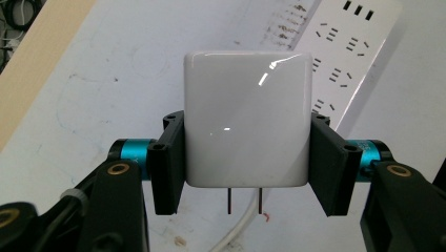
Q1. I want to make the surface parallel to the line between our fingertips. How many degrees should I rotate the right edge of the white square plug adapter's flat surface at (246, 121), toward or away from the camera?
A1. turn it away from the camera by 1 degree

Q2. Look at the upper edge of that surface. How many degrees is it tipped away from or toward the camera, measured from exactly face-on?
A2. toward by 5 degrees

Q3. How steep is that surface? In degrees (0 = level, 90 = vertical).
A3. 14 degrees

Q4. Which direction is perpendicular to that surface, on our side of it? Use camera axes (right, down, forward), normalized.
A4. x=-0.01, y=0.12, z=-0.99

